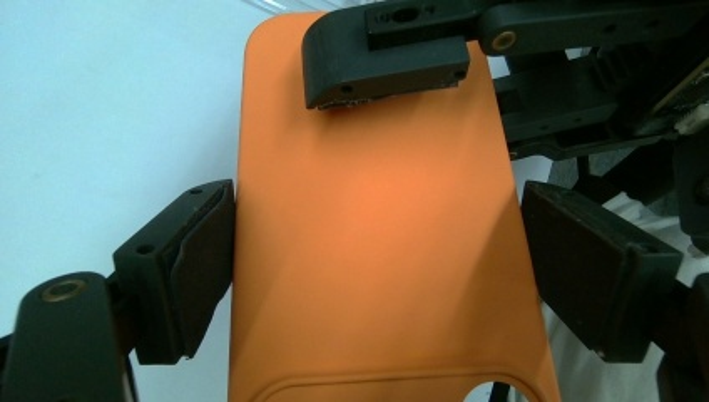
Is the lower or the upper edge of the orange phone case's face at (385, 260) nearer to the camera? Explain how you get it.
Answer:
Normal (right, down, forward): [0.02, -0.32, -0.95]
Result: Lower.
